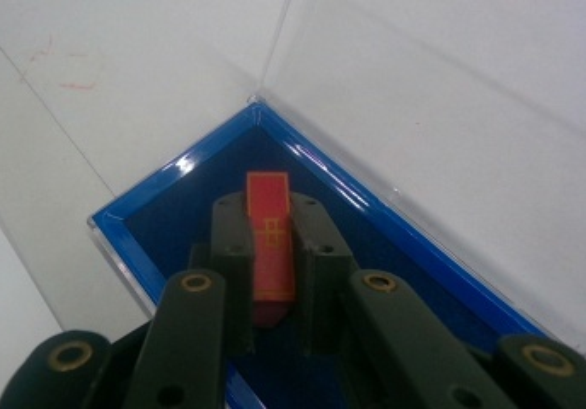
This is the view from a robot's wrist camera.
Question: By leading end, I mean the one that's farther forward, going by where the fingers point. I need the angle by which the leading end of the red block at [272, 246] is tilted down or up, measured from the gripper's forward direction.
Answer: 45° up.

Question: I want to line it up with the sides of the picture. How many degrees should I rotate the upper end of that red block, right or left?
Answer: Turn it 3° right.

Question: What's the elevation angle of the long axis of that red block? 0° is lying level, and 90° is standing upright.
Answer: 0°.

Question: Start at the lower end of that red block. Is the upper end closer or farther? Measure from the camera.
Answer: Farther.

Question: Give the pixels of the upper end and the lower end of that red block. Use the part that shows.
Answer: [268, 170] and [276, 326]

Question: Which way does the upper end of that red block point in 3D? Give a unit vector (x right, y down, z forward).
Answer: x=-0.07, y=-0.89, z=0.45

